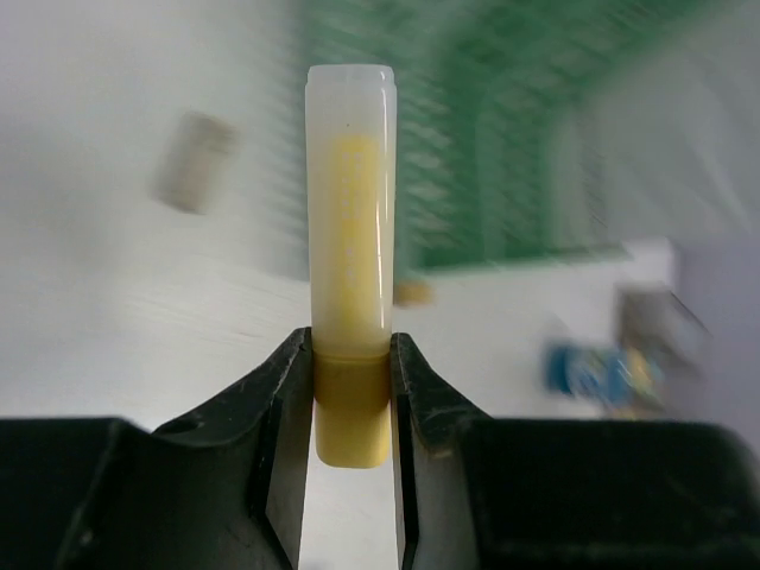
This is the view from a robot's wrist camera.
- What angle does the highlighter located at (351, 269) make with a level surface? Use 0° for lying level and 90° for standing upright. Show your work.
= Ends: upper (350, 64); lower (352, 467)
Axis, lower to upper (right, down, forward): (0.00, -0.99, -0.12)
Up: (0.71, -0.08, -0.70)
Result: 9 degrees
